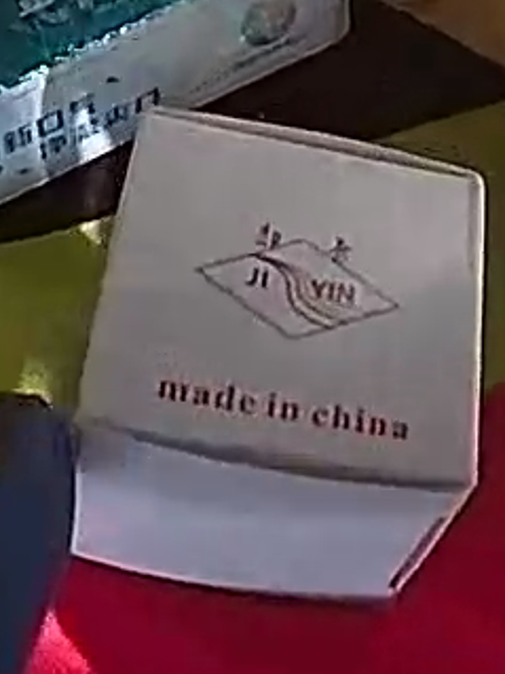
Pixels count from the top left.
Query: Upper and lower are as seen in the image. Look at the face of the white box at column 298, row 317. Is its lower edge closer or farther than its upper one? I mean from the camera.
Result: closer
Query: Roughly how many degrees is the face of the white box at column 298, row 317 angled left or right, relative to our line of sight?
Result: 10° right
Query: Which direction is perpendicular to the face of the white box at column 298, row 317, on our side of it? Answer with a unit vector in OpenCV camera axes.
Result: (0.13, -0.45, -0.88)
